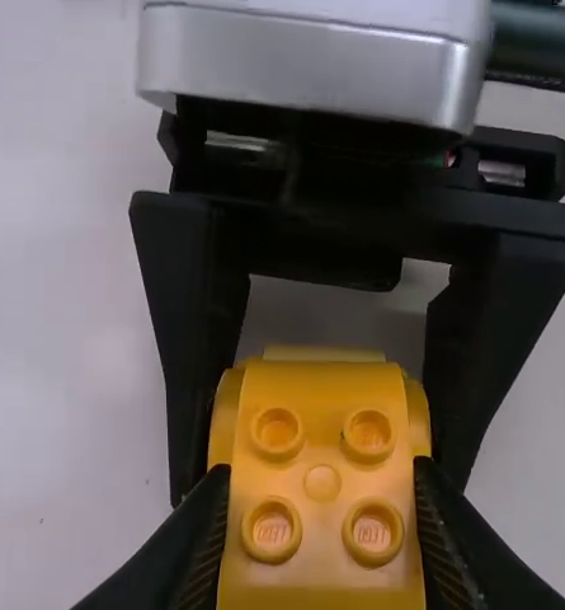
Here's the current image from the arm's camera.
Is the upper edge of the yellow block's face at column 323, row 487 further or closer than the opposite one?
further

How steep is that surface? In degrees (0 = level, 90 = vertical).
3°

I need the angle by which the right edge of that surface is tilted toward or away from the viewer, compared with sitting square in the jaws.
away by 2°

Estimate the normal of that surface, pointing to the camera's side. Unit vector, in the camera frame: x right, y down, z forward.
[-0.04, -0.57, -0.82]

